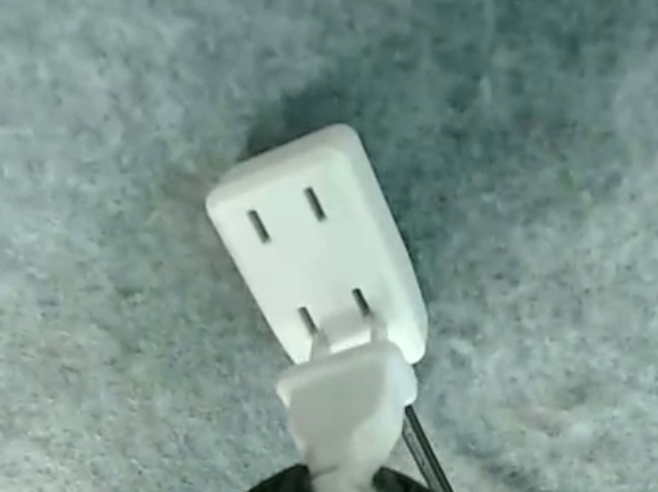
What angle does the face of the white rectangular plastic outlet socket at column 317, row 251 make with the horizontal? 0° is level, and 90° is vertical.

2°

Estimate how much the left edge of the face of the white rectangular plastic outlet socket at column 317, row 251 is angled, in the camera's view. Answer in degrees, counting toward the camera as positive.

-7

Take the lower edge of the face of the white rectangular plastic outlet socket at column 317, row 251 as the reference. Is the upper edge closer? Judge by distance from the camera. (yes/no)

yes

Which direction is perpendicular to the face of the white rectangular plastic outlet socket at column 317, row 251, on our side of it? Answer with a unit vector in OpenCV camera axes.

[-0.11, 0.36, -0.93]

